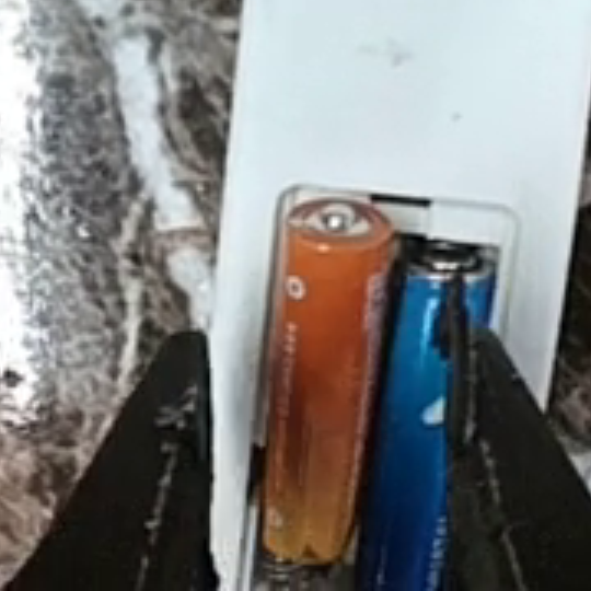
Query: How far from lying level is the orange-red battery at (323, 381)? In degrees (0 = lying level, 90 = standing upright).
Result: 5°.
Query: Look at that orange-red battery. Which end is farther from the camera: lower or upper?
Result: Lower.
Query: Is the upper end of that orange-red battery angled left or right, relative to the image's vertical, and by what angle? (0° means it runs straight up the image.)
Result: Right by 6°.
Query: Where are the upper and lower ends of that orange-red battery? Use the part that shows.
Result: (342, 198) and (303, 564)
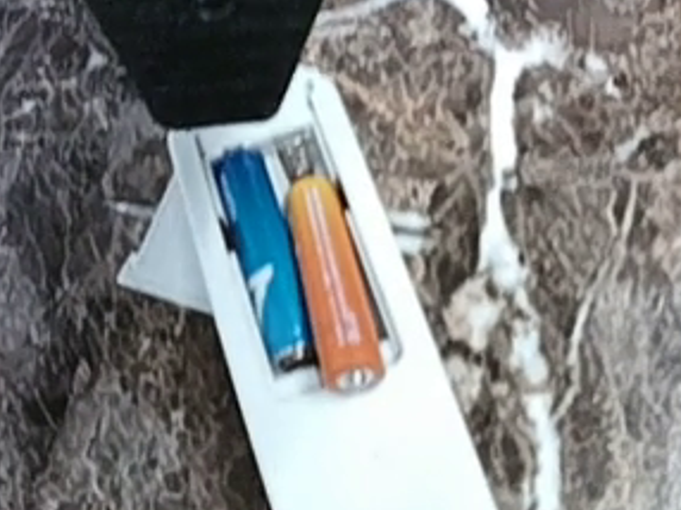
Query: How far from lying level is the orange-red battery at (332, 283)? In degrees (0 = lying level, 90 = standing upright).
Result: 8°.
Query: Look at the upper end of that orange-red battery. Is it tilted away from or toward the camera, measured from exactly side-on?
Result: Away.
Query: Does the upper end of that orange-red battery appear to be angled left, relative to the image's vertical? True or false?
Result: True.
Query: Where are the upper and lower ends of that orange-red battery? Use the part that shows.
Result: (306, 176) and (359, 390)
